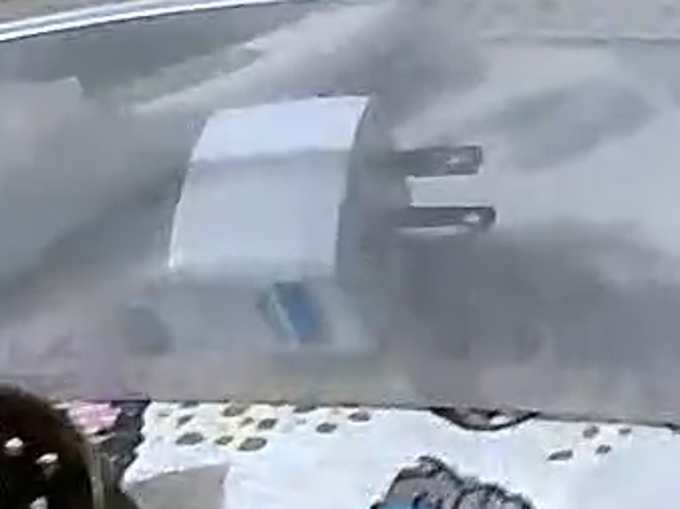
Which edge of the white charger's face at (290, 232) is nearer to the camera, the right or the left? the right edge
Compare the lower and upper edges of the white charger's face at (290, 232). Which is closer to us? the upper edge
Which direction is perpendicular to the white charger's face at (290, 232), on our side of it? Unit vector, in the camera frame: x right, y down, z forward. [-0.29, 0.58, -0.76]
